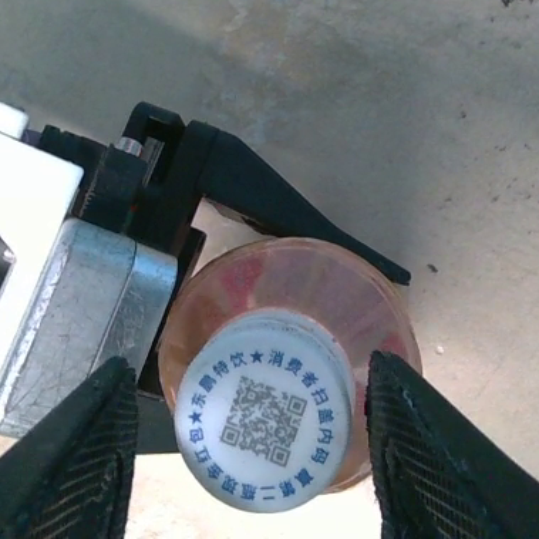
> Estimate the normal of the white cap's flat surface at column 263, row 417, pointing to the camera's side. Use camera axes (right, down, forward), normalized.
x=0.00, y=0.03, z=-1.00
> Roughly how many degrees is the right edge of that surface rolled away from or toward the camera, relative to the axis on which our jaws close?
1° toward the camera.
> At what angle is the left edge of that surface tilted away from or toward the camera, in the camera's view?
1° away from the camera.
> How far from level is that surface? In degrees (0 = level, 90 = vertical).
12°.
